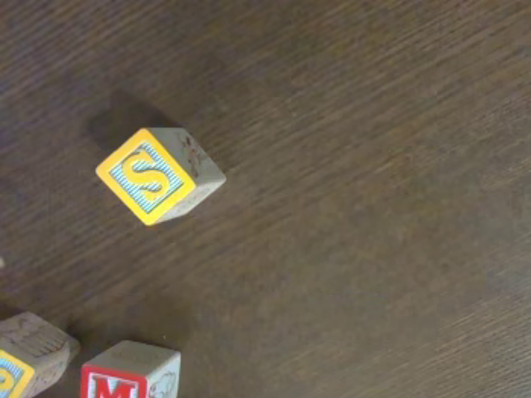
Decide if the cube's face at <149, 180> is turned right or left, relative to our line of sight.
left
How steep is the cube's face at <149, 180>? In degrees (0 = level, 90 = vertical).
2 degrees
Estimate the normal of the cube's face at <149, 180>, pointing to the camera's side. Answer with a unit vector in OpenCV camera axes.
(-0.32, 0.15, -0.94)
